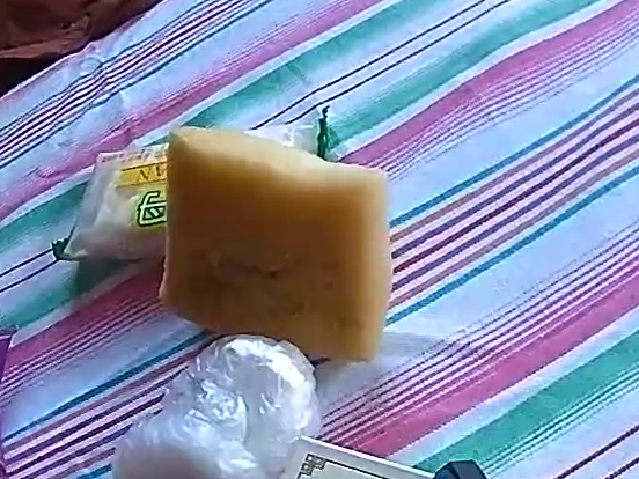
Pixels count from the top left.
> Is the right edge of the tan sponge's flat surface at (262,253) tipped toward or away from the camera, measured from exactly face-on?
Toward.
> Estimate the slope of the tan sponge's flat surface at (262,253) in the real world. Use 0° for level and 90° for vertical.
53°.
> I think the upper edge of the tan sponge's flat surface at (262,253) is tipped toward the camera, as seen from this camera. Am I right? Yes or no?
Yes.
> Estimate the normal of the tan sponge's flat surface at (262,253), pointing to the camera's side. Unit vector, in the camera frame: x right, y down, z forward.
x=-0.33, y=0.34, z=-0.88
